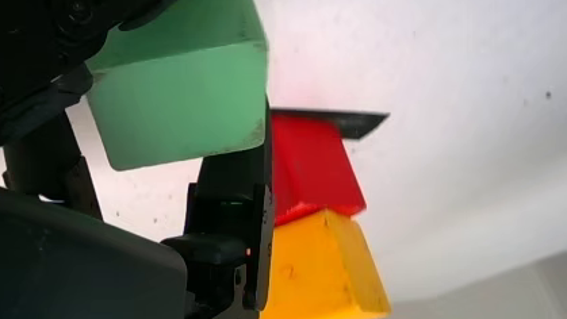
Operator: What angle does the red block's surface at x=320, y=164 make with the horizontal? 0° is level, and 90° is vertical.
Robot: 86°.
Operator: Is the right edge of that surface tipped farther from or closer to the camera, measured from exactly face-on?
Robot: Farther.
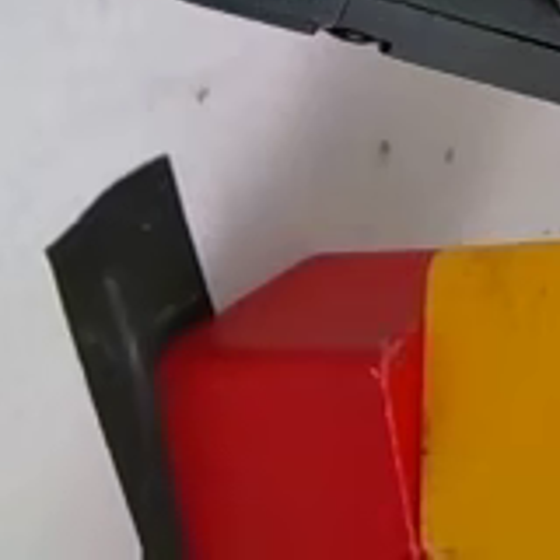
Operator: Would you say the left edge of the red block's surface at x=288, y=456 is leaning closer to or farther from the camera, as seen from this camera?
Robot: Farther.
